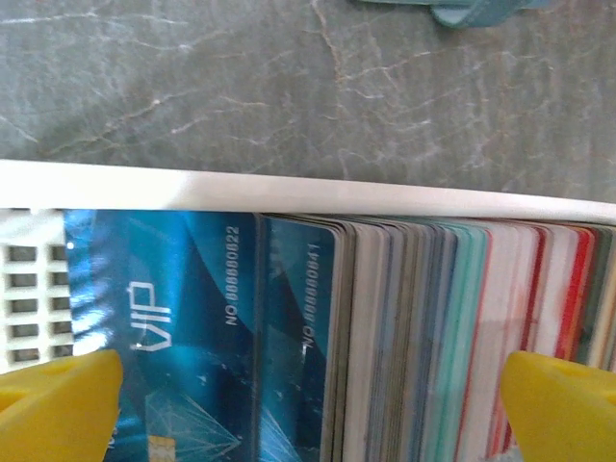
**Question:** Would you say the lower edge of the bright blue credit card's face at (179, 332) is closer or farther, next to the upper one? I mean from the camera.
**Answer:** Farther.

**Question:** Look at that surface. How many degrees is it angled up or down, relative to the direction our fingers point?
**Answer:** Up by 14°.

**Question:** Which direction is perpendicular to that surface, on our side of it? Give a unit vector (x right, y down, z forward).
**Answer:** x=-0.06, y=0.22, z=-0.97

